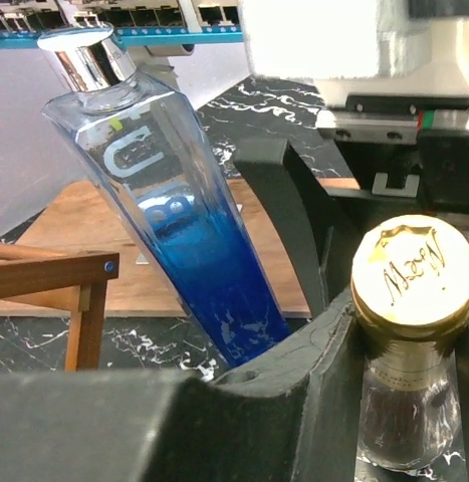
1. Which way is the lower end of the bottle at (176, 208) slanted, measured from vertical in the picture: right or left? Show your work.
Ends: lower (260, 353); upper (71, 26)
Result: right
